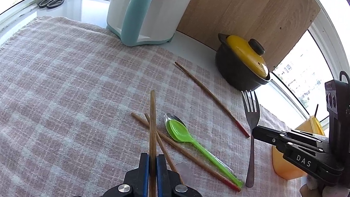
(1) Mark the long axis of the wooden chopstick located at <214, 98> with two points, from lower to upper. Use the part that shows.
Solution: <249, 137> and <174, 62>
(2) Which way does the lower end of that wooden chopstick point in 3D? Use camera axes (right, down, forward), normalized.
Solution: (0.72, 0.68, -0.09)
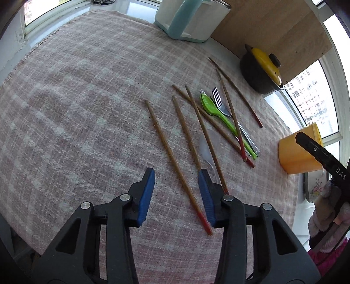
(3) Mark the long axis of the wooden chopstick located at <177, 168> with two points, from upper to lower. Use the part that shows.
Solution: <145, 99> and <211, 235>
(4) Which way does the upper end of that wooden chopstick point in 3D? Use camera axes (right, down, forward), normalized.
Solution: (-0.43, -0.90, 0.08)
